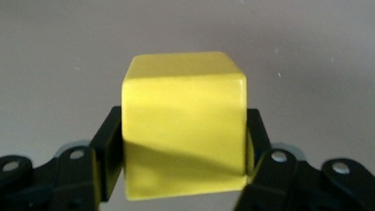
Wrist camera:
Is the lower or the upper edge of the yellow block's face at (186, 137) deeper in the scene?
lower
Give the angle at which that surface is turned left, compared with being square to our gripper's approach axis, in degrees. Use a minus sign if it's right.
-5
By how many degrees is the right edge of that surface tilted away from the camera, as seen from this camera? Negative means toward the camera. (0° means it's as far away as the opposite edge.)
2
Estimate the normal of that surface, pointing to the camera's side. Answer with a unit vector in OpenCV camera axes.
(0.03, 0.29, -0.96)
